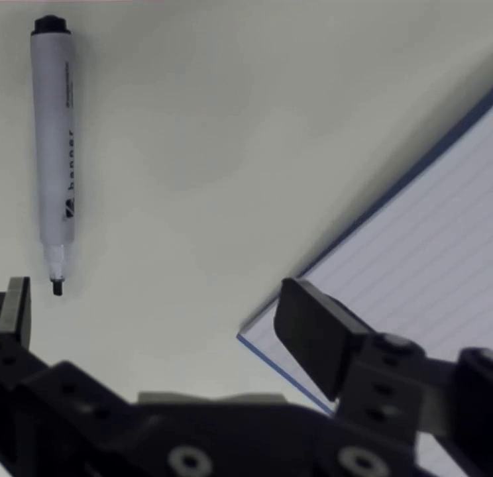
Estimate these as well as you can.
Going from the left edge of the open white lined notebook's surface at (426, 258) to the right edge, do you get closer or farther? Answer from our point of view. Farther
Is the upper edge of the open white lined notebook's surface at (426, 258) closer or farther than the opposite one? Closer
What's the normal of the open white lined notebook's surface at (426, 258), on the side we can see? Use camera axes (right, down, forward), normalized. x=0.25, y=0.22, z=-0.94
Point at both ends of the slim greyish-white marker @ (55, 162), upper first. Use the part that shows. (51, 15) and (58, 295)
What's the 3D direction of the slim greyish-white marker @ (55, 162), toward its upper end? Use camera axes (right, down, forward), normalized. x=0.08, y=-0.96, z=-0.25
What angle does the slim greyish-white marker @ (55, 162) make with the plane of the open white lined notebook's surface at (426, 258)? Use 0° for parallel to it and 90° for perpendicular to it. 2°
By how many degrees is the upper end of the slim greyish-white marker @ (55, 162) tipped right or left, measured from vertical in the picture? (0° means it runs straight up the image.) 1° left
